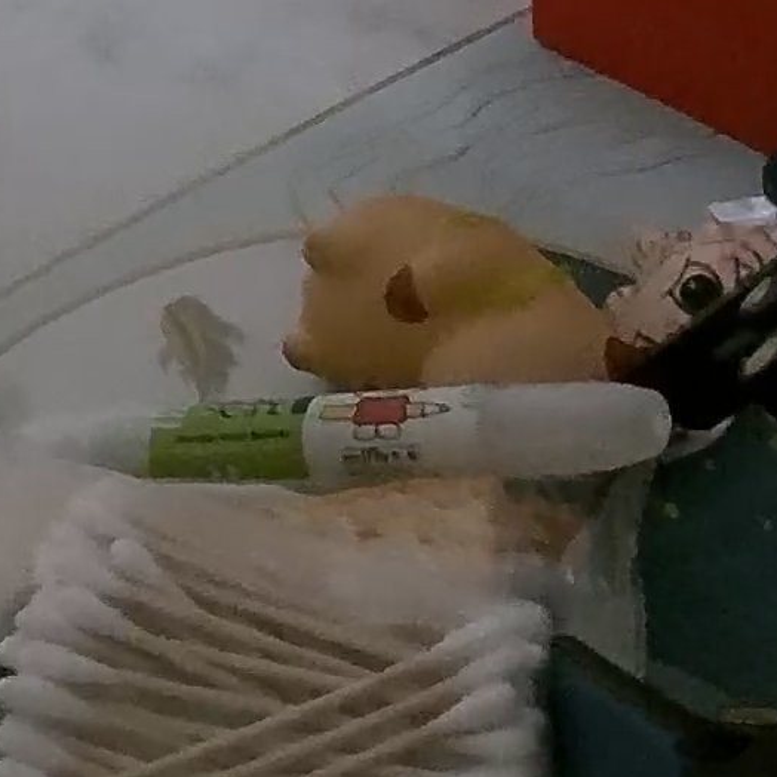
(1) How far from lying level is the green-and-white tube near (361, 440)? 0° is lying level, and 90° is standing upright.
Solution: 12°
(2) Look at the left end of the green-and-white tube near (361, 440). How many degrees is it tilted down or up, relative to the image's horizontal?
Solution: Down by 2°
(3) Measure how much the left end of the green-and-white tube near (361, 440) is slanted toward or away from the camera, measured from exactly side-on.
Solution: Away by 21°
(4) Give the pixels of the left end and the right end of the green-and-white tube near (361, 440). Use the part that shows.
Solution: (48, 451) and (672, 425)
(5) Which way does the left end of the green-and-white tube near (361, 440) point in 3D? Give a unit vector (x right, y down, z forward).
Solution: [-0.95, 0.06, 0.30]
